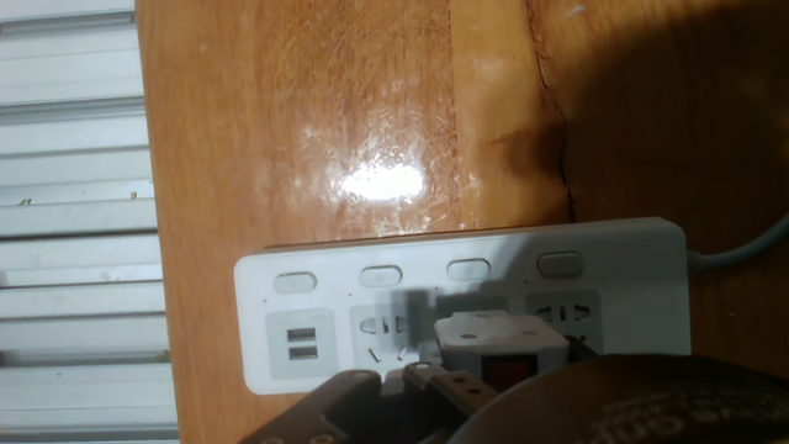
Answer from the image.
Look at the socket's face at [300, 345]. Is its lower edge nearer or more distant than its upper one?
More distant

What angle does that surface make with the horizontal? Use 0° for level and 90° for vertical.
1°

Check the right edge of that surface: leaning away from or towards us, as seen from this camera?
Towards us

